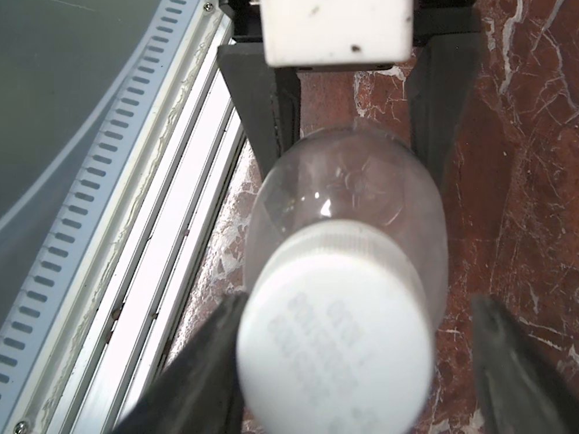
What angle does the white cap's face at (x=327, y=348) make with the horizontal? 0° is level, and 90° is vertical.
19 degrees.
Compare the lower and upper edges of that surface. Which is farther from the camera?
Lower.
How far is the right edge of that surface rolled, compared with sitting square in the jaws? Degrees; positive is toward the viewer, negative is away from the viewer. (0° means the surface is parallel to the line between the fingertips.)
0
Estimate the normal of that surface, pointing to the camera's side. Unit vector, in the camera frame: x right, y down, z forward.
[-0.17, 0.24, -0.96]
